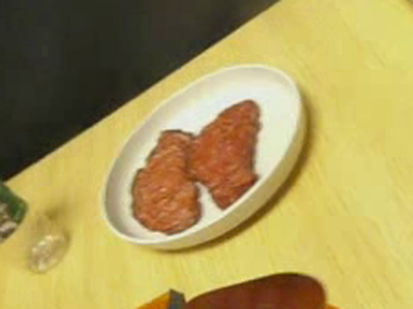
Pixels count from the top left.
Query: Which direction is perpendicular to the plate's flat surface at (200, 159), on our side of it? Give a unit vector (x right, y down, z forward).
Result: x=-0.57, y=-0.58, z=-0.59
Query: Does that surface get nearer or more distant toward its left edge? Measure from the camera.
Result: More distant.
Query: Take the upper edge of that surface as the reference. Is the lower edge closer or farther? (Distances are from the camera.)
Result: Closer.
